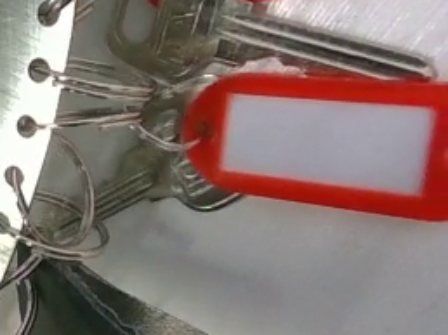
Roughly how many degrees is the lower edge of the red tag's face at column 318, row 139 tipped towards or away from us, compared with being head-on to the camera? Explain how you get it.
Normal (right, down, forward): x=-0.28, y=0.16, z=-0.95
Result: away from us by 7°
